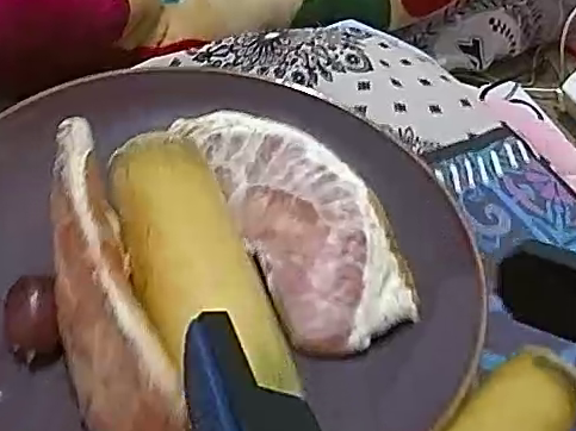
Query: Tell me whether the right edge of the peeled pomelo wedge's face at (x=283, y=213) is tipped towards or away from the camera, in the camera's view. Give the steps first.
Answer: Normal (right, down, forward): (-0.16, -0.46, -0.87)
Result: towards the camera
